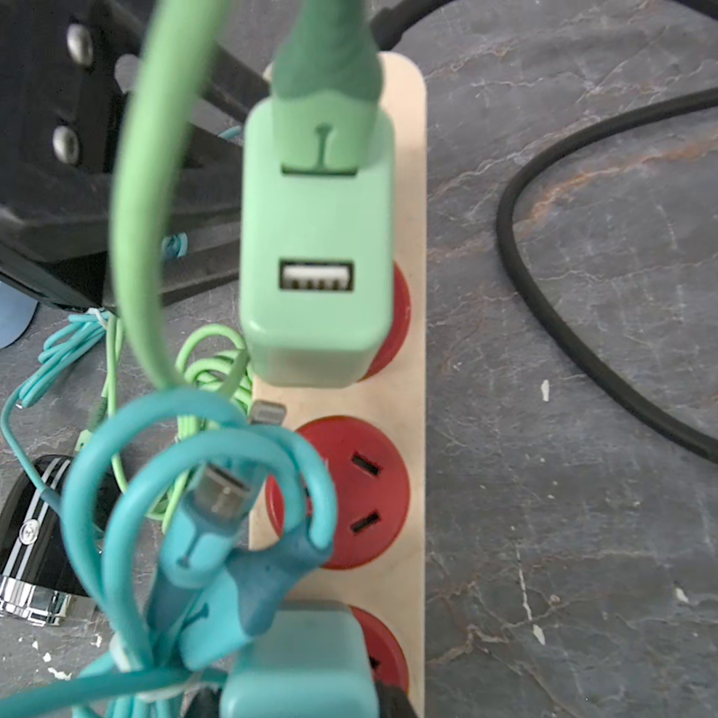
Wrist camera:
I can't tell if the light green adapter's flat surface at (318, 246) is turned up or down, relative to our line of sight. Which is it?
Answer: up
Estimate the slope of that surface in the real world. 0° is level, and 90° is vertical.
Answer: 25 degrees
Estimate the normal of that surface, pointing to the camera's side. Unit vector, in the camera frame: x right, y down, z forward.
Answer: (0.10, -0.12, -0.99)
